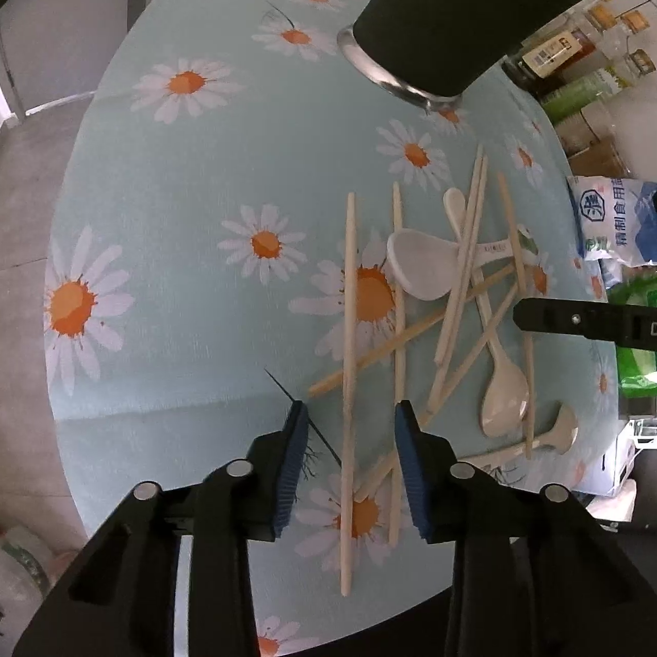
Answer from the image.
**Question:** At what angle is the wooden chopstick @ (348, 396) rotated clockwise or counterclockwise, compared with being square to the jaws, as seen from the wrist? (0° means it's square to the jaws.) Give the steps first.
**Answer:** Ends: upper (352, 192); lower (345, 596)
Axis, lower to upper (right, down, forward): [0.03, -0.99, 0.16]
Fingers: [0.07, -0.26, 0.96]
Result: 1° clockwise

